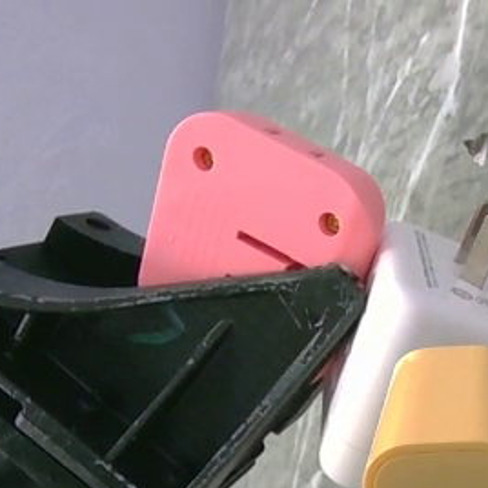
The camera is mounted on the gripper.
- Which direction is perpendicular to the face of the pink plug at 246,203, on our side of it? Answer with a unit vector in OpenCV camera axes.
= (-0.45, 0.20, -0.87)
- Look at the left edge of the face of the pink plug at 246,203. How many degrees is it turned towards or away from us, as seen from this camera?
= 27° away.
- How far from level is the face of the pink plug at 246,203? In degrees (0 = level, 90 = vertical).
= 53°.
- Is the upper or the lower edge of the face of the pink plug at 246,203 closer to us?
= Upper.
